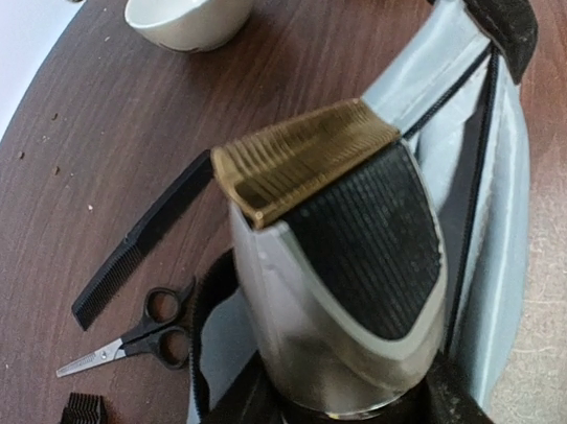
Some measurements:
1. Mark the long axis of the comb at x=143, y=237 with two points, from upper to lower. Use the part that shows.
x=215, y=157 and x=76, y=323
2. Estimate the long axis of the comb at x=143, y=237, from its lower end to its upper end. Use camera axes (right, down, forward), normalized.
[0.69, -0.73, -0.01]
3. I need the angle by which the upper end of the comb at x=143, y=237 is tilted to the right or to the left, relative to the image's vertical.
To the right by 40°.
